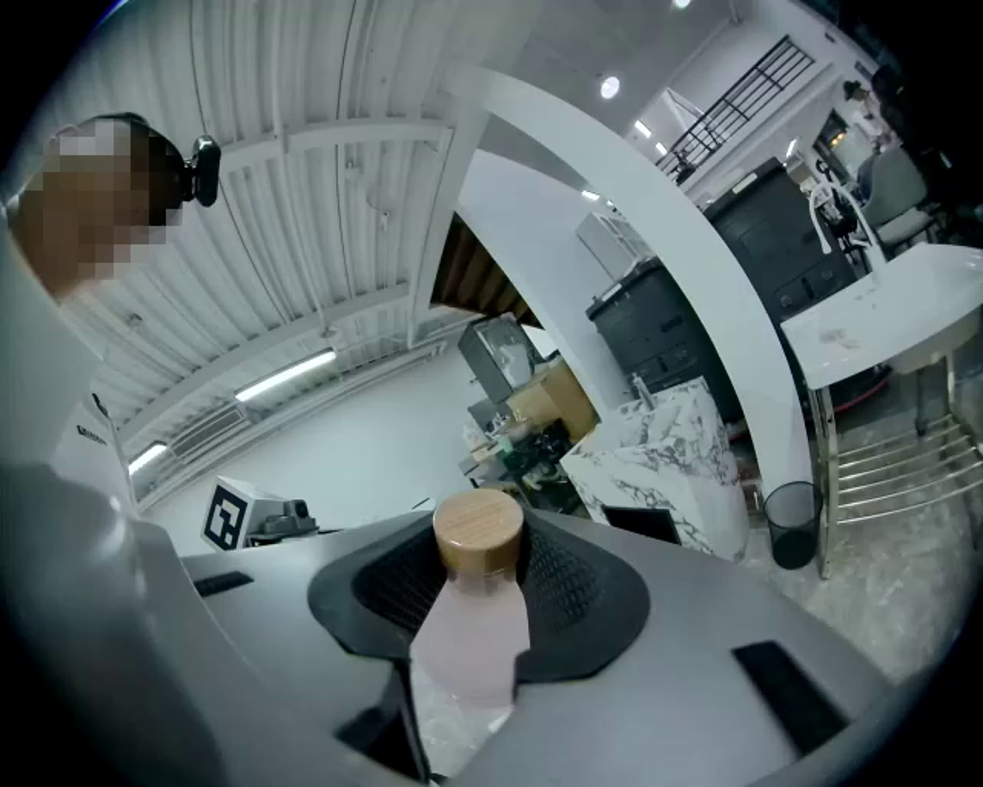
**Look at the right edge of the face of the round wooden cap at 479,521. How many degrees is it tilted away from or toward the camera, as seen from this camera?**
3° toward

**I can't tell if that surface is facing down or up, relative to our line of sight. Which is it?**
Up

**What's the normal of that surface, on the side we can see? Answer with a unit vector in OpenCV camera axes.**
x=-0.01, y=-0.87, z=-0.50

